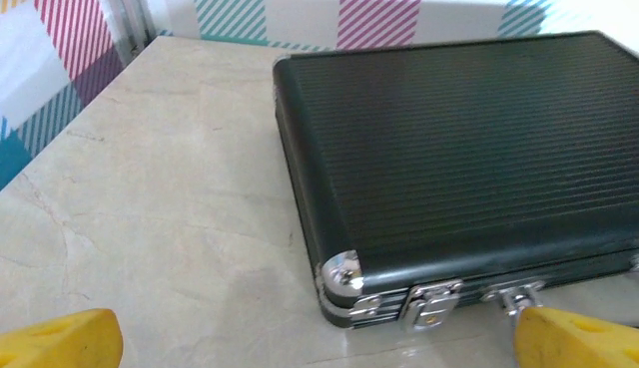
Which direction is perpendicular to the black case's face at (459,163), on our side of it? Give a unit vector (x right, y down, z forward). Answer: (0.02, -0.68, -0.73)
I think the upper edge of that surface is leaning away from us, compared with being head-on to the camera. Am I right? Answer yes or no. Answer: yes
